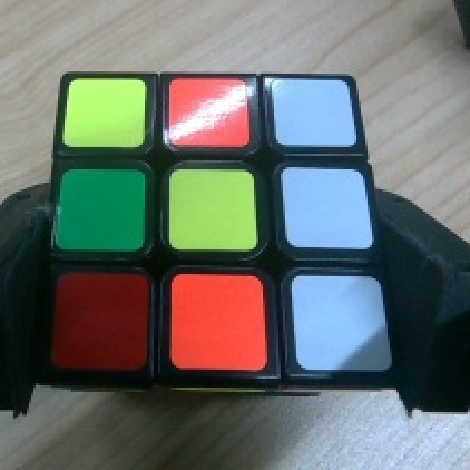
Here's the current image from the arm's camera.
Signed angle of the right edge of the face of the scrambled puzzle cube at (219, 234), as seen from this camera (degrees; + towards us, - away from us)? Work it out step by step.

Normal (right, down, forward): [0.13, -0.31, -0.94]
Result: -6

